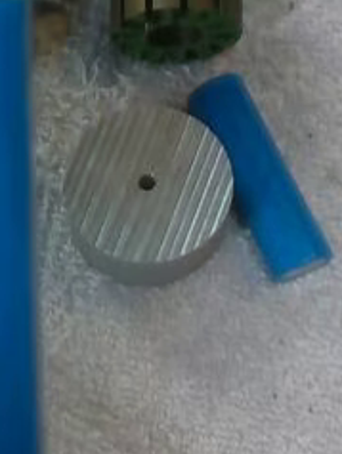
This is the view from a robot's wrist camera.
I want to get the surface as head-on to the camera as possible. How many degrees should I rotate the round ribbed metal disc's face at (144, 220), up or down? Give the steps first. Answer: Normal (right, down, forward): (-0.05, -0.29, -0.96)
Result: Turn it down by 17 degrees.
